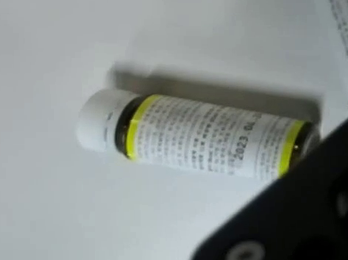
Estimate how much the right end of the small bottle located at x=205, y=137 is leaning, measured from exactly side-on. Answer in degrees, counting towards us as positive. 26
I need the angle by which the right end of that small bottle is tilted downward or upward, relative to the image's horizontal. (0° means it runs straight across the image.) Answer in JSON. {"direction": "down", "degrees": 11}
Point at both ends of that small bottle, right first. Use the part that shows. x=314, y=157 and x=79, y=113
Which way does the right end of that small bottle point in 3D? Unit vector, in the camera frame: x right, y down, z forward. (0.86, 0.22, -0.46)
